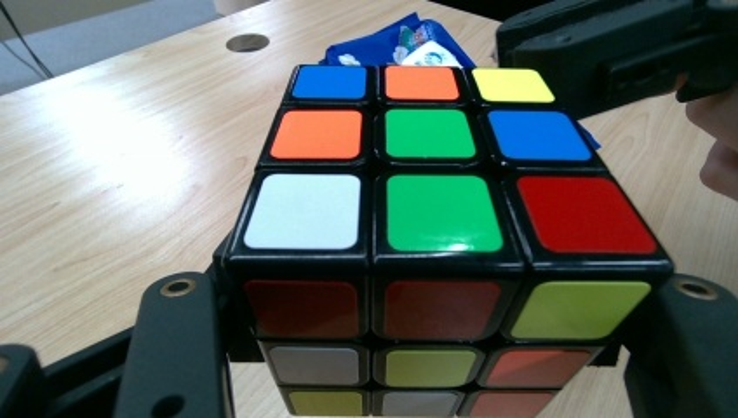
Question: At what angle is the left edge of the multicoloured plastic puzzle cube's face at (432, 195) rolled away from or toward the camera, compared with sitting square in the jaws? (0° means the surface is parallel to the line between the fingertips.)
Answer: 0°

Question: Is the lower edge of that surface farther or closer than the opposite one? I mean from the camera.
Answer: closer

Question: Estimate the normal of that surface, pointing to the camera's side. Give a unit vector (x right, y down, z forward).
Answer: x=-0.01, y=-0.66, z=-0.75

